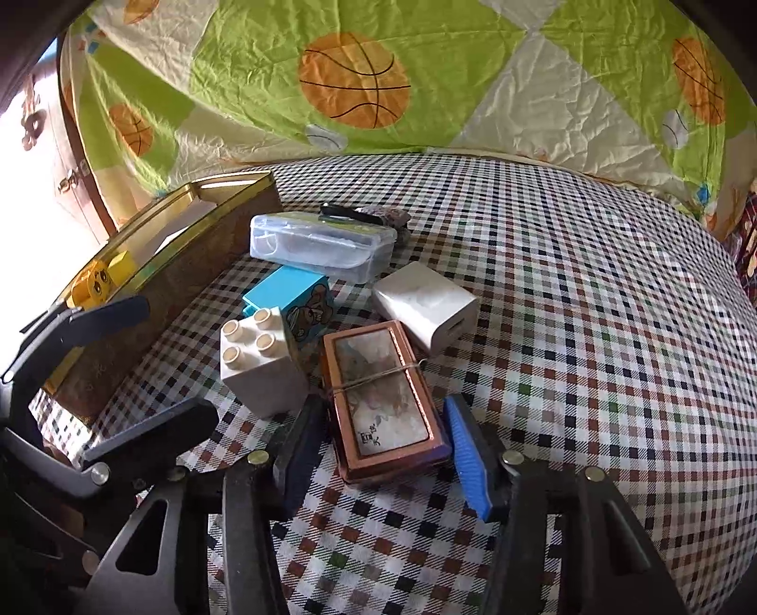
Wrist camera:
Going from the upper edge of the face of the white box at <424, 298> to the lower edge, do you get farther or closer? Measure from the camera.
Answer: Closer.
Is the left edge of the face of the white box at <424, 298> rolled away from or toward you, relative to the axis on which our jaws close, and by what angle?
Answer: 7 degrees away.
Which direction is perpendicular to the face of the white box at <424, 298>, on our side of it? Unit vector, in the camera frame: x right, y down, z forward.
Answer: x=-0.12, y=-0.70, z=-0.70
